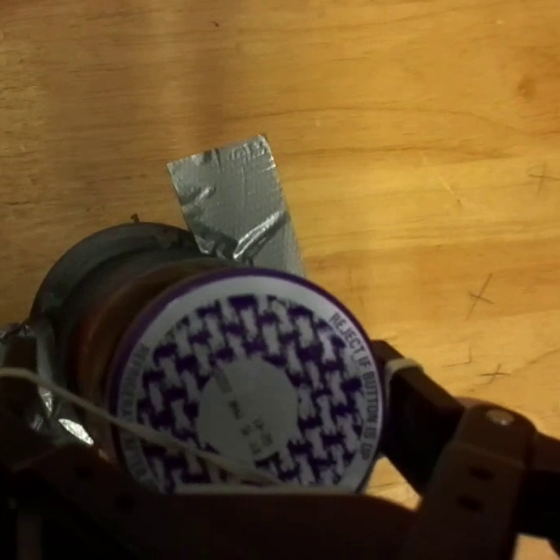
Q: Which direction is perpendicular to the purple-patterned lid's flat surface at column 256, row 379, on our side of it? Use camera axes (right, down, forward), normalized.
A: x=0.37, y=-0.02, z=-0.93
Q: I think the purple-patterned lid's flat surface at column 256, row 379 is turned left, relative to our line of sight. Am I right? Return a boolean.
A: False
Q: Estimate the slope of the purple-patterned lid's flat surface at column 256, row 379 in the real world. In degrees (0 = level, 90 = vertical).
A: 6 deg.
